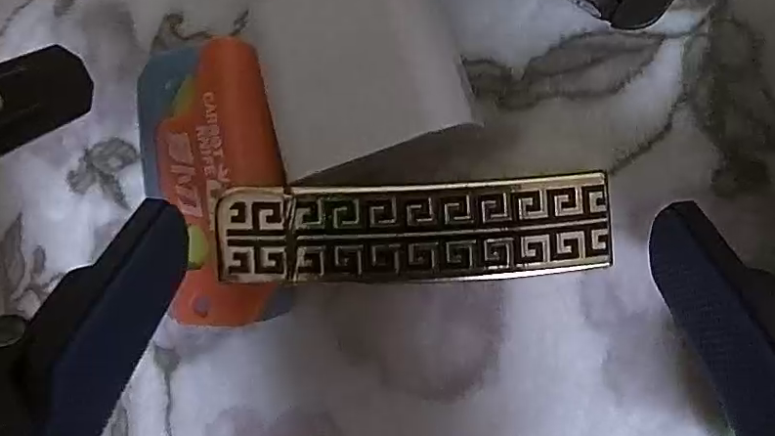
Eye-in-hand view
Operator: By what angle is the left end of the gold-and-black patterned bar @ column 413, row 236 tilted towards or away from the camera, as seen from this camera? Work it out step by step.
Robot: Ends: left column 212, row 235; right column 614, row 222
Axis, right to left (right, down, forward): [-1.00, 0.03, 0.04]
Result: 0°.
